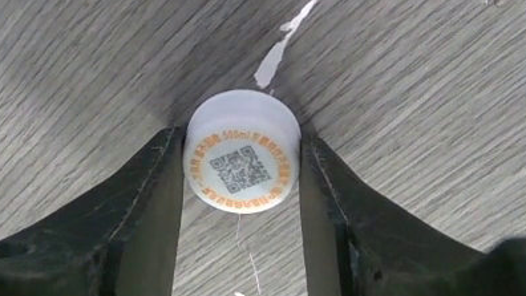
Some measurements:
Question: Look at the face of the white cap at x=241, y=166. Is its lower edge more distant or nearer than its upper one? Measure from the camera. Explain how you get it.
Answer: Normal (right, down, forward): (-0.02, 0.55, -0.84)
Result: More distant

